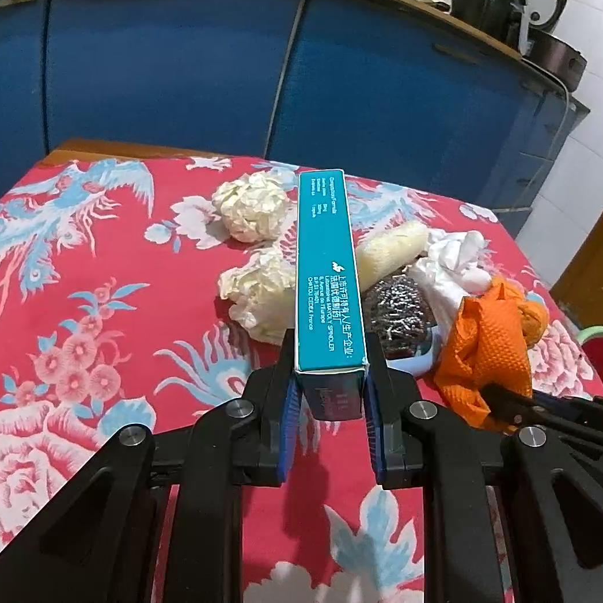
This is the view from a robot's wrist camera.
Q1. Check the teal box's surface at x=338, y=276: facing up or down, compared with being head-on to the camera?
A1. up

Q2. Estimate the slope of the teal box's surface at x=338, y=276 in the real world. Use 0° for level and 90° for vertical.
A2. 25°

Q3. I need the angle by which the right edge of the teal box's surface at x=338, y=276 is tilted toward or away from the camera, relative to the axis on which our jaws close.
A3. 7° toward

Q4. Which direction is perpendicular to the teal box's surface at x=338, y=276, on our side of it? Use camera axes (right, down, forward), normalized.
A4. [-0.19, -0.49, -0.85]

